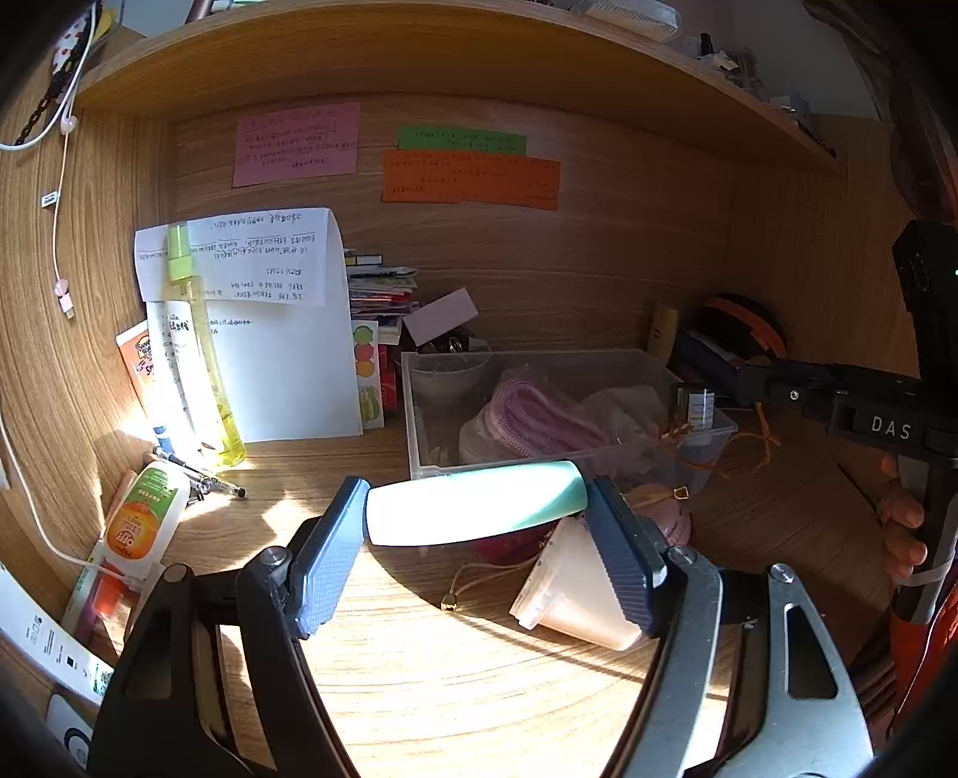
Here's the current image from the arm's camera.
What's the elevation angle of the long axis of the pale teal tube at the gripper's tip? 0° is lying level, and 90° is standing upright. 7°
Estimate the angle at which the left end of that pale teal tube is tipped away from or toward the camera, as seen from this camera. 3° toward
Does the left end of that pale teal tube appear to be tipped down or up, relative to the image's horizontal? down
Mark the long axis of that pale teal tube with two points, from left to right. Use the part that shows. (365, 521) and (584, 483)
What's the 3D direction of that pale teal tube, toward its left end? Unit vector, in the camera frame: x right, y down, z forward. [-0.98, 0.15, -0.10]
